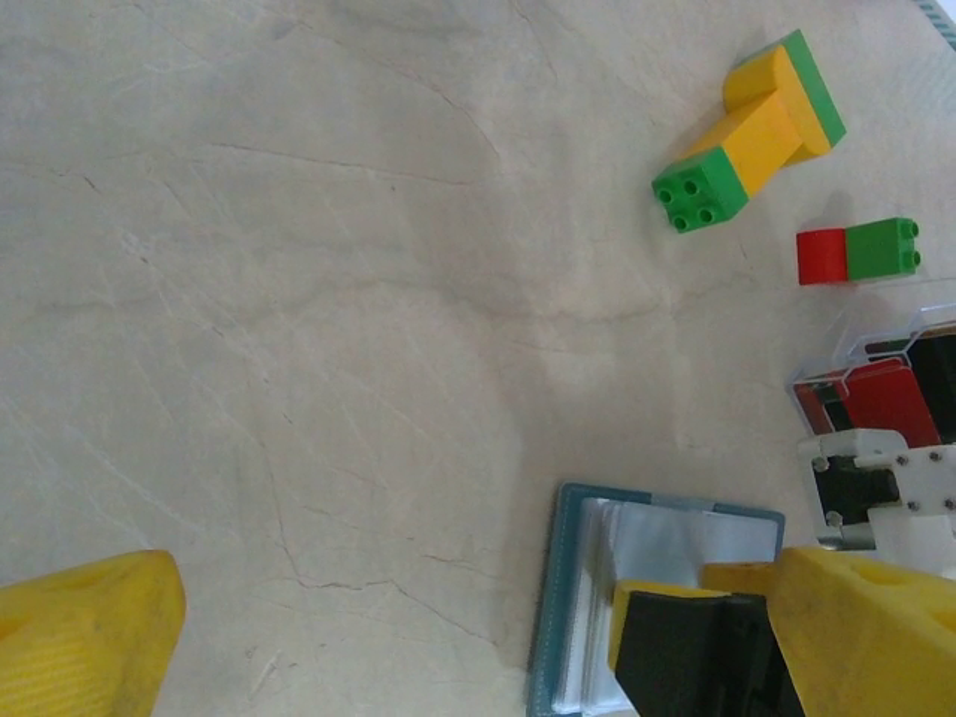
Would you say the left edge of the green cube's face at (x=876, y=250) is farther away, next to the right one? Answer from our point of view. yep
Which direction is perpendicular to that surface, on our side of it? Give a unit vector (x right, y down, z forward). [-0.87, 0.04, -0.49]
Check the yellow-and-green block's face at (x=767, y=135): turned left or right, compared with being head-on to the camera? right
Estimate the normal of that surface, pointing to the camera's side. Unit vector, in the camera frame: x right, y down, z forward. [0.47, -0.04, -0.88]
